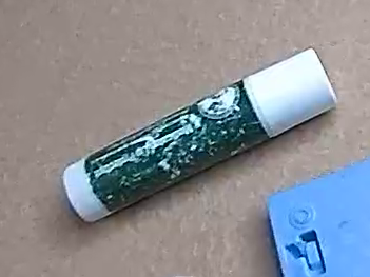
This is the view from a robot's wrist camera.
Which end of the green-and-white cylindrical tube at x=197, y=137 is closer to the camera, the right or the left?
right
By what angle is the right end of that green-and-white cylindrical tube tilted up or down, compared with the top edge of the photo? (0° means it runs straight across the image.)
up by 26°
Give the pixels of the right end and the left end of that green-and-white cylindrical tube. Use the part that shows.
x=326, y=74 and x=69, y=202
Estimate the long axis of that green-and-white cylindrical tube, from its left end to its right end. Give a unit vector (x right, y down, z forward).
(0.88, -0.43, -0.20)
